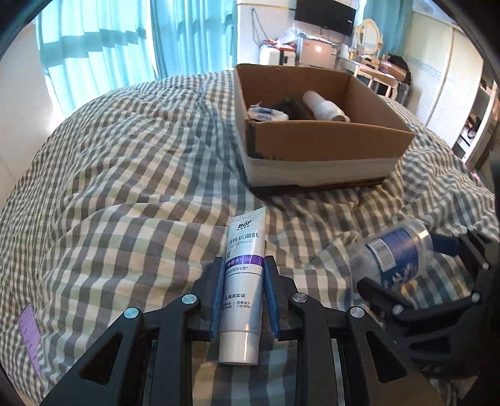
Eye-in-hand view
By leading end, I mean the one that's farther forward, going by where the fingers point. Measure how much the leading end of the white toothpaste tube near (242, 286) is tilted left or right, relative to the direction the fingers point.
right by 3 degrees
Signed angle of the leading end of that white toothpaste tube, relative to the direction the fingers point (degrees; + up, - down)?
26
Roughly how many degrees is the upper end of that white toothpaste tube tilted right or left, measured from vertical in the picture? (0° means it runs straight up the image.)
right by 3 degrees
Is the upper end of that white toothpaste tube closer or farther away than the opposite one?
farther away
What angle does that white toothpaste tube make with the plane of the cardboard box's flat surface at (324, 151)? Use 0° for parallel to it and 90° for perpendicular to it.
71 degrees
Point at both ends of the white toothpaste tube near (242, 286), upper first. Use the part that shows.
(246, 206) and (238, 364)
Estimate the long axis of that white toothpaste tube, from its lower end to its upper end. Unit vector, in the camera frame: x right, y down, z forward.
(0.02, -0.61, 0.79)
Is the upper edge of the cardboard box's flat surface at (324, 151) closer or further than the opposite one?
closer
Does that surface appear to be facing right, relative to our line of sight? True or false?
true
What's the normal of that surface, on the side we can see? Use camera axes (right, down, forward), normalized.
(0.15, 0.80, -0.58)
